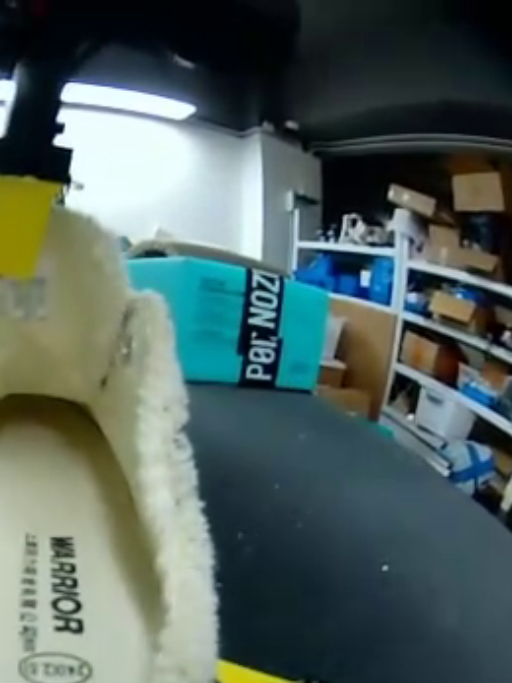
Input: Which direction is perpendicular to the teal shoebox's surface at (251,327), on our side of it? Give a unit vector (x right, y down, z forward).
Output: [0.56, 0.18, -0.81]
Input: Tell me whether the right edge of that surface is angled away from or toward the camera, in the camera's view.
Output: Away from the camera
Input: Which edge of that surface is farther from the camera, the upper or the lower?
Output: The lower edge
